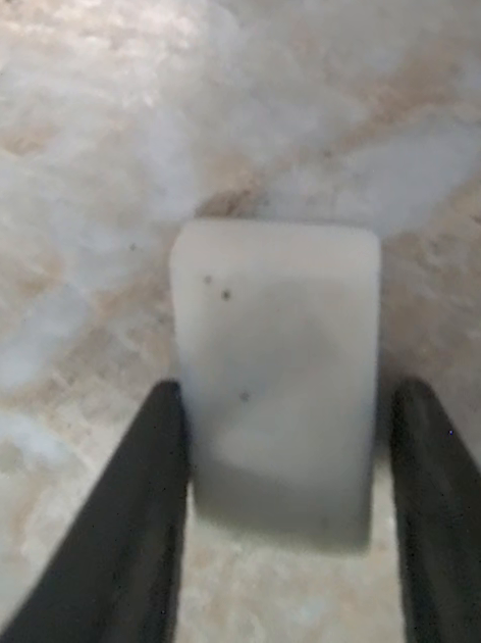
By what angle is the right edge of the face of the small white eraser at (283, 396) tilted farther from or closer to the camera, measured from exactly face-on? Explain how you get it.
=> Normal (right, down, forward): x=-0.16, y=0.57, z=-0.80
Result: Closer by 8°
